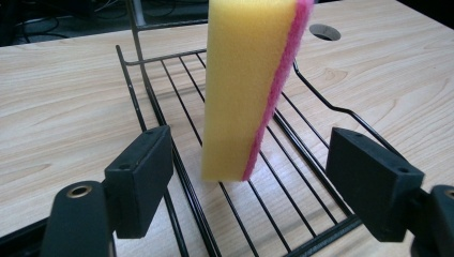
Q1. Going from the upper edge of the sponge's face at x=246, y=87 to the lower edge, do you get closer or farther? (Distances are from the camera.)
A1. farther

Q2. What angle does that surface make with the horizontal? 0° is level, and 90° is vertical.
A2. 87 deg

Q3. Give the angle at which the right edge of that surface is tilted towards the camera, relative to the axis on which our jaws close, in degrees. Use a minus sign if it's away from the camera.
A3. 11

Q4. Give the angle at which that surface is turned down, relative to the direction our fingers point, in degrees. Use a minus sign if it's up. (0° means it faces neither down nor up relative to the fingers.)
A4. 30

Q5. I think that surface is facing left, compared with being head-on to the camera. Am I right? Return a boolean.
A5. true

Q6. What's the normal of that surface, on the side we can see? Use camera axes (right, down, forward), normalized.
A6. x=-0.18, y=0.73, z=-0.66

